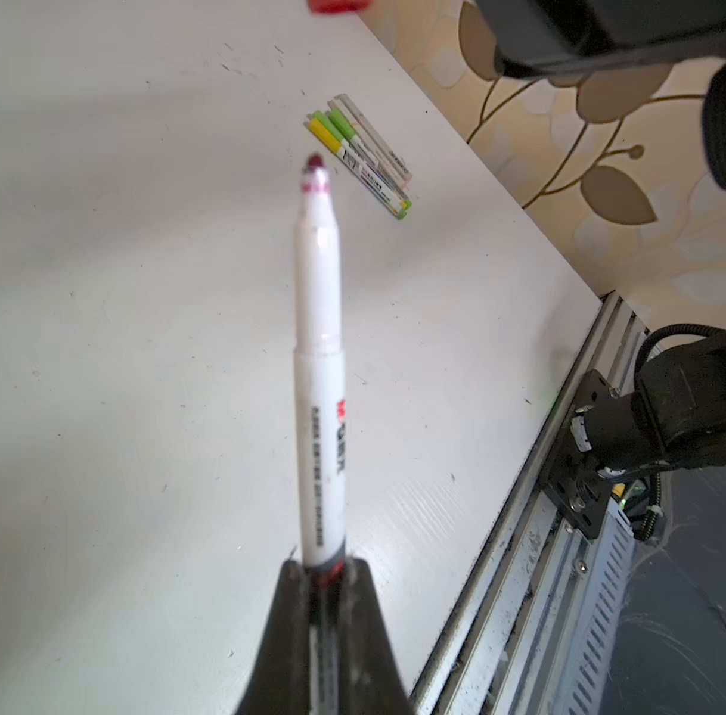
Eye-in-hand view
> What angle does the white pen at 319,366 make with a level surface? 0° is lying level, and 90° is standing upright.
38 degrees
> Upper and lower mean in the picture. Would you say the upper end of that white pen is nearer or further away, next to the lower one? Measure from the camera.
nearer
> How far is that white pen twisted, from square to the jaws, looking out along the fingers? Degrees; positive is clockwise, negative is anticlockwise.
-1
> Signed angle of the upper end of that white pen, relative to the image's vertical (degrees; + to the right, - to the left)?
-1
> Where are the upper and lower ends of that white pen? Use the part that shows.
315,154 and 323,584
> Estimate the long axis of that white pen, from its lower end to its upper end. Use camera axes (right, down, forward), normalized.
x=0.01, y=-0.97, z=-0.25
